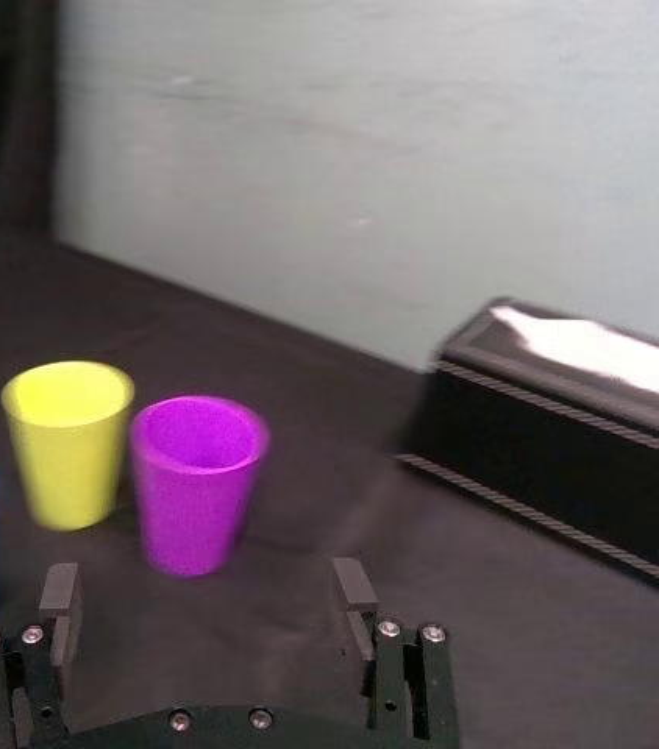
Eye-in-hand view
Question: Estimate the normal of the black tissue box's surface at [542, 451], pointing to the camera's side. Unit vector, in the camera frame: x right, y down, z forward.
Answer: (-0.47, 0.35, -0.81)

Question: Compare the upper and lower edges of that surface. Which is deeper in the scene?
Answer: lower

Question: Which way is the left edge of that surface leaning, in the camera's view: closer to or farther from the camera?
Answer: farther

